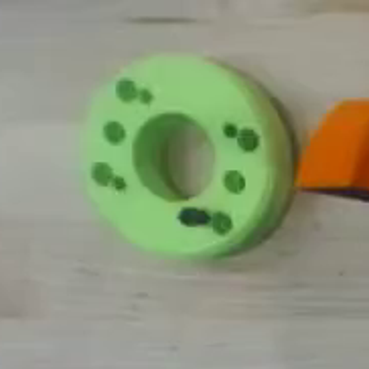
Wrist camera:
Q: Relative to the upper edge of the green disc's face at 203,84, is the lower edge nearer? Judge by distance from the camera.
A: yes
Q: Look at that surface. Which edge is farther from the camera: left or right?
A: left
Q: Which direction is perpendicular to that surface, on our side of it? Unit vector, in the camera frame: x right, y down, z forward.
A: (-0.57, -0.08, -0.82)
